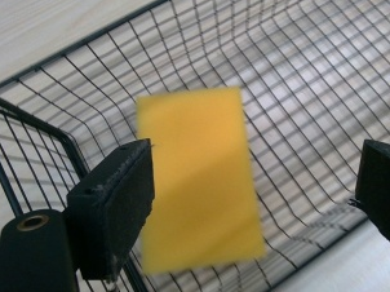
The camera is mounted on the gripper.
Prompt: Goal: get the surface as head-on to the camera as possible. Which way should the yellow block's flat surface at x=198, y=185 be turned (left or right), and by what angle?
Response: turn it right by 6 deg

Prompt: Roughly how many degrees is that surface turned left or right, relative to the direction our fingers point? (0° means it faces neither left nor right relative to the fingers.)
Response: 0 deg

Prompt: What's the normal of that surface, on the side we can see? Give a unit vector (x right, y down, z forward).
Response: (-0.12, -0.23, -0.97)

